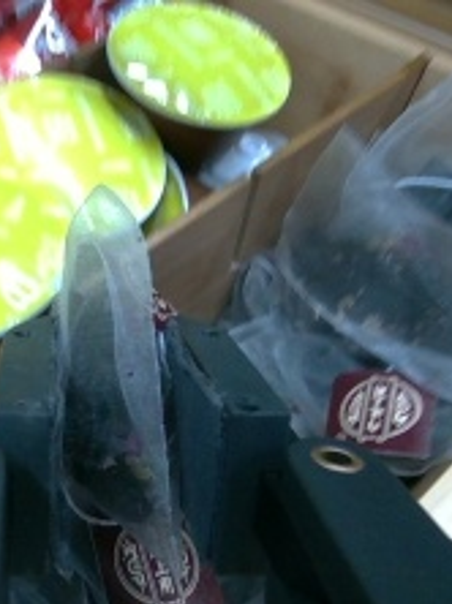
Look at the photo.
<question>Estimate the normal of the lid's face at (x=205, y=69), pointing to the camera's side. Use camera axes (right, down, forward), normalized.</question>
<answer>[0.35, -0.49, -0.80]</answer>
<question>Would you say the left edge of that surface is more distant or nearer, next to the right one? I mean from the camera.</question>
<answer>nearer</answer>
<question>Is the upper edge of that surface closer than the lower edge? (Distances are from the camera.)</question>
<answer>no</answer>
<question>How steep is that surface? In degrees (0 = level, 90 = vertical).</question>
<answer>13°</answer>
